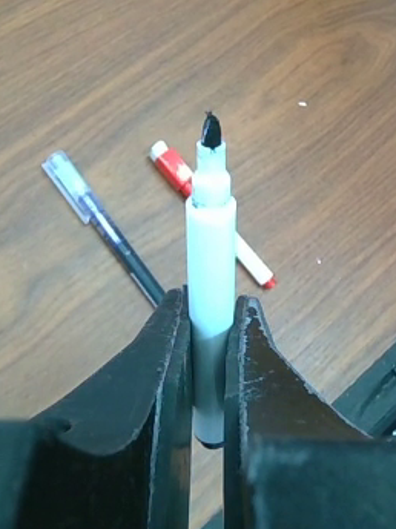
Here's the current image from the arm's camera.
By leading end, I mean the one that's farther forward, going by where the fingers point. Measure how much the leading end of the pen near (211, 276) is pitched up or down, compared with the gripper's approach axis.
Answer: Up by 69°
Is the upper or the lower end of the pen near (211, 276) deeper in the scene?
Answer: Lower
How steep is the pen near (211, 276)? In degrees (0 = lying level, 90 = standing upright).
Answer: 44°
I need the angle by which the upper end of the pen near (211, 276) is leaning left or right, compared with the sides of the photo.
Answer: Right by 1°
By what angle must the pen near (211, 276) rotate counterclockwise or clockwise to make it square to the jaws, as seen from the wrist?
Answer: Turn it counterclockwise by 2°
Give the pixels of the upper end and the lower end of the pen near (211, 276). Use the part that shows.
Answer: (214, 114) and (208, 447)
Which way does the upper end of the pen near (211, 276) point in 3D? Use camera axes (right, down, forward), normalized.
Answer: (0.00, -0.84, -0.55)
